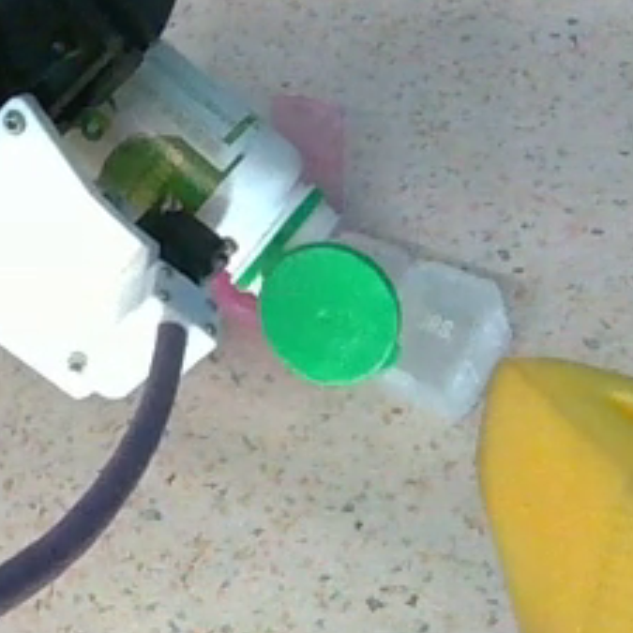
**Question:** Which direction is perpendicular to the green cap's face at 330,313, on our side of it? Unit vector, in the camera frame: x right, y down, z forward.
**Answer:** [-0.12, 0.25, -0.96]

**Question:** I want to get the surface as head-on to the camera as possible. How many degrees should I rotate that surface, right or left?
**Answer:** Turn it 6 deg right

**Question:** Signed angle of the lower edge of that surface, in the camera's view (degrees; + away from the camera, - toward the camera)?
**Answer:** 14

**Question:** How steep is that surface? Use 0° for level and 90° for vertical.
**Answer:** 49 deg

